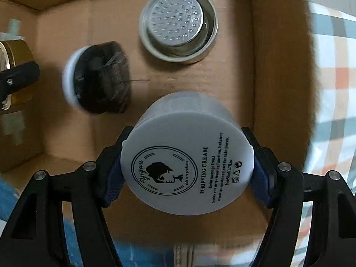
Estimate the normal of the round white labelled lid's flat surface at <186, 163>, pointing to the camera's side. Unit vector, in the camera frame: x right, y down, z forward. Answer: x=-0.08, y=0.40, z=-0.91
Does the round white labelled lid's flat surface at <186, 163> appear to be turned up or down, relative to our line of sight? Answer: down
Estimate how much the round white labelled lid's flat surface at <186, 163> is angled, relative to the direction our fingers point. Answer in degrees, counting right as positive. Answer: -3
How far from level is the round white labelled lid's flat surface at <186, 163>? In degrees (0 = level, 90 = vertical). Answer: 6 degrees
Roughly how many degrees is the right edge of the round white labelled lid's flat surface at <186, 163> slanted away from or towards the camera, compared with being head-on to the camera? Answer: towards by 3 degrees
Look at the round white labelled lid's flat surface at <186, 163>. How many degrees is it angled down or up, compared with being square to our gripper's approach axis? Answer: up by 7 degrees
